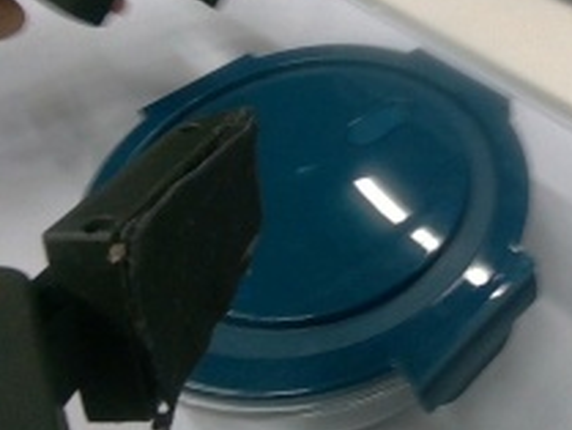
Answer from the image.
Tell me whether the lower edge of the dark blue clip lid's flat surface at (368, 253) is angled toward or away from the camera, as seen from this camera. Toward.
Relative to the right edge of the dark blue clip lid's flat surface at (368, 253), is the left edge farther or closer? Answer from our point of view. Farther.
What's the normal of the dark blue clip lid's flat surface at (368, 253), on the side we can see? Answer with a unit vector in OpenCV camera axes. x=-0.22, y=-0.57, z=-0.79
